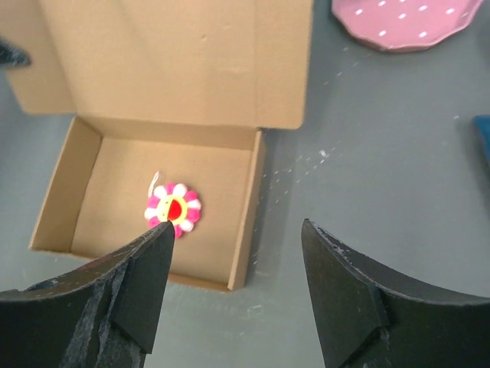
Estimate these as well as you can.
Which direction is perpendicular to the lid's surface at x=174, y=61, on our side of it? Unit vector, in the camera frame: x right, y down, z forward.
[-0.28, 0.57, -0.77]

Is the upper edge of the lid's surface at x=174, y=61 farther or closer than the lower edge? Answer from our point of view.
closer

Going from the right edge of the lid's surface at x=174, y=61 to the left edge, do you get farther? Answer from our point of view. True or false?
true

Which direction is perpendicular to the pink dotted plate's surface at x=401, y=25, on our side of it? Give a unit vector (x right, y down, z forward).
[-0.16, -0.27, -0.95]

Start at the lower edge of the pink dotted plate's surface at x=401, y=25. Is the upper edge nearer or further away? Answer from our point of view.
further away

